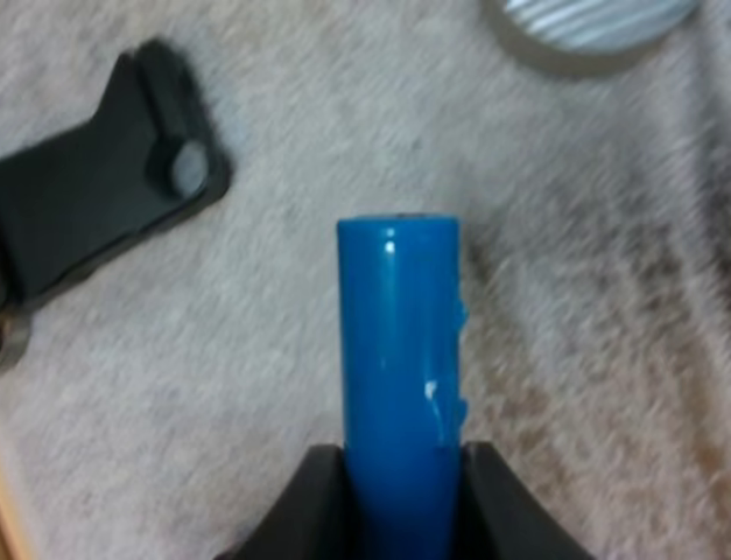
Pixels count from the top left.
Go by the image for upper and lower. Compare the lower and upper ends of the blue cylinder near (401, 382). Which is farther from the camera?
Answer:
the lower end
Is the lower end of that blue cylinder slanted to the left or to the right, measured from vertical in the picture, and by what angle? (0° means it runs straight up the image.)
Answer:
1 deg to the right
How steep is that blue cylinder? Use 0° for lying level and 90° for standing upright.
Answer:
7 deg
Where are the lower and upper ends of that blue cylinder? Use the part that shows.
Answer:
(402, 559) and (399, 217)
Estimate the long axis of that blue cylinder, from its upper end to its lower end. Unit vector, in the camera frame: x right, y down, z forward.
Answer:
[0.02, 0.98, 0.19]
